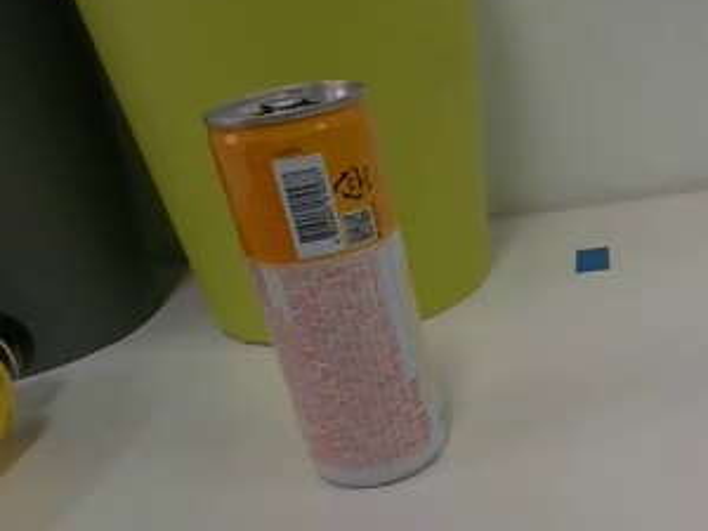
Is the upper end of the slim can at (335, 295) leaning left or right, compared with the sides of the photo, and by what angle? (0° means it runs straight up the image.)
18 degrees left.
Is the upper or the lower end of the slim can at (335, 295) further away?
Lower.
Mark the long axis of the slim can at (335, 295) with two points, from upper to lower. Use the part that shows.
(271, 91) and (394, 481)
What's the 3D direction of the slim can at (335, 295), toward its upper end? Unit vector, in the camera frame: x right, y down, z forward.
x=-0.26, y=-0.92, z=-0.31
